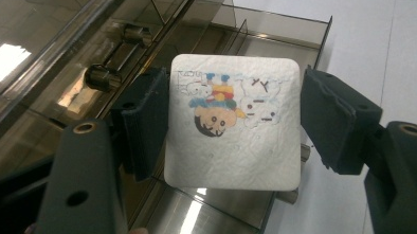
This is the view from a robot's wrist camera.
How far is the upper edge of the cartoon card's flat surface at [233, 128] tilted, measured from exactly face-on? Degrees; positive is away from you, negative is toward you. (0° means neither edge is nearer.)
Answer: 2
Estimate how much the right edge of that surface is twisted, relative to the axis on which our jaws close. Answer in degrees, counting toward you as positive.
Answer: 2
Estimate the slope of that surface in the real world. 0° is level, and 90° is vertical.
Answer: 25°
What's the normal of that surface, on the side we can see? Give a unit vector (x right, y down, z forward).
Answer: [-0.08, -0.08, -0.99]
